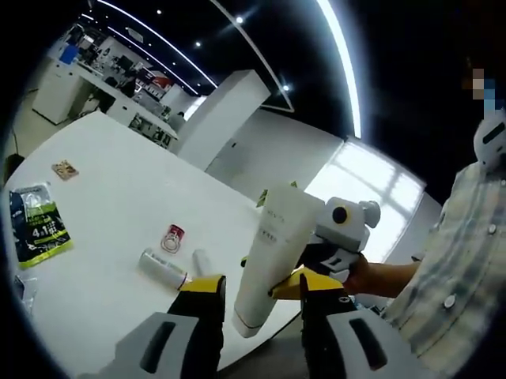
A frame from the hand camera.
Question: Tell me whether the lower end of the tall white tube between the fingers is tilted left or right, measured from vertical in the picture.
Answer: Left

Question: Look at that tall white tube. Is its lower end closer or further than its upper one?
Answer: Further

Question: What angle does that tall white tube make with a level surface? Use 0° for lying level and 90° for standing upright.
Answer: 69°

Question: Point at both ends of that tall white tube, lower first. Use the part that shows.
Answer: (236, 334) and (299, 189)

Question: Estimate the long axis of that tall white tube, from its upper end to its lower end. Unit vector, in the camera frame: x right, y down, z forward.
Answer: (-0.30, 0.94, 0.15)

